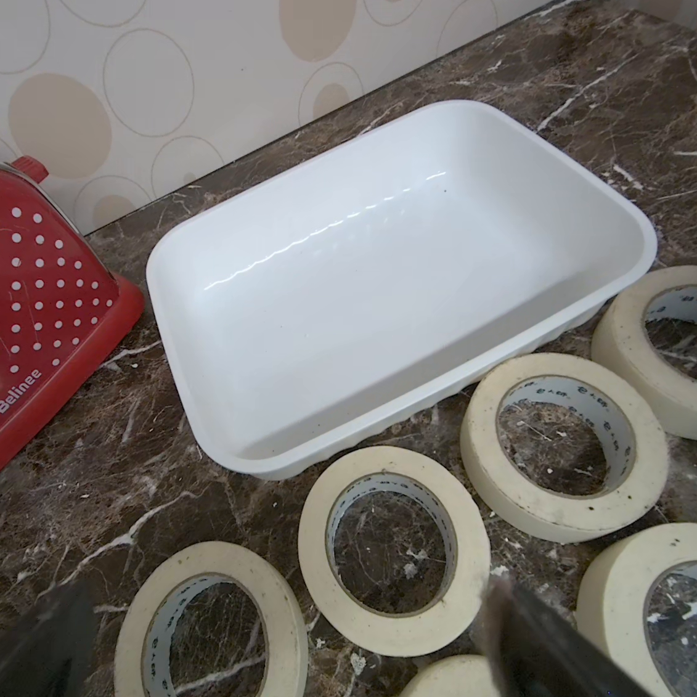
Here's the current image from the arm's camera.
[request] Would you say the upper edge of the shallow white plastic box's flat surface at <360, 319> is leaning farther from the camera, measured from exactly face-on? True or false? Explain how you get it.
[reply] Normal (right, down, forward): (-0.06, -0.52, -0.85)
Result: True
